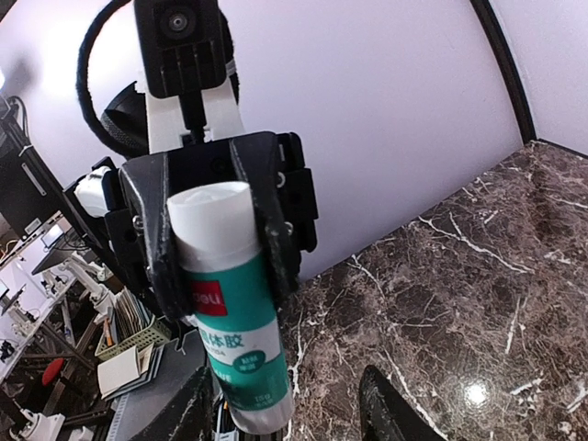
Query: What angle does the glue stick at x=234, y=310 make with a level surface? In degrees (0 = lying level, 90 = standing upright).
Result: 65 degrees
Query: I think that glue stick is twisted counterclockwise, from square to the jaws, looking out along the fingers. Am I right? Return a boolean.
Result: true
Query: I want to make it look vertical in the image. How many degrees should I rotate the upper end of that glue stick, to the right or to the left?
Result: turn it right by 16 degrees
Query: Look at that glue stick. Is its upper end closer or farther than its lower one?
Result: closer
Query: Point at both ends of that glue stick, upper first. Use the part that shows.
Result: x=203, y=186 and x=272, y=432
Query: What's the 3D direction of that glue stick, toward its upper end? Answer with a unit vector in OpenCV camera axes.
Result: [-0.15, -0.95, -0.29]
